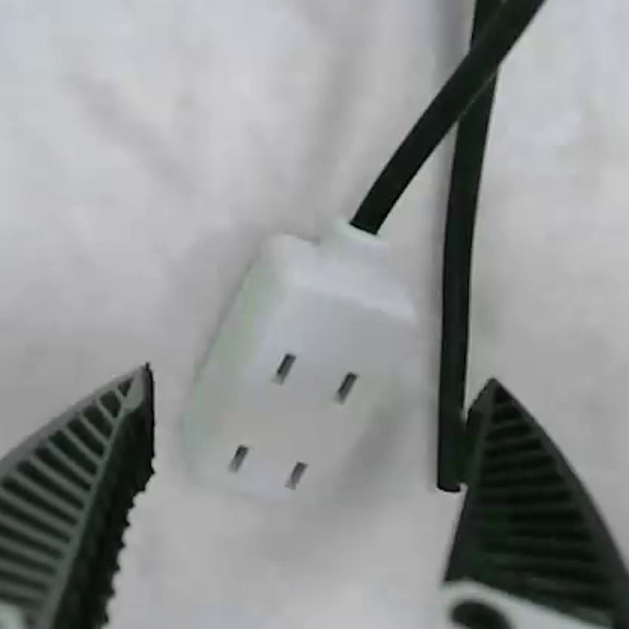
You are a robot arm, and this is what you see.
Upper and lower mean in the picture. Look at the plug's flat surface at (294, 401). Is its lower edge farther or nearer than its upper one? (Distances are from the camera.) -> farther
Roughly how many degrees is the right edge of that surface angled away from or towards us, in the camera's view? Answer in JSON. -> {"direction": "away", "degrees": 11}
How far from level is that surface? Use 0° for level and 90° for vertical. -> 8 deg
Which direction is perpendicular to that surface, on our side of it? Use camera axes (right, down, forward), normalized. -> x=0.17, y=0.54, z=-0.83
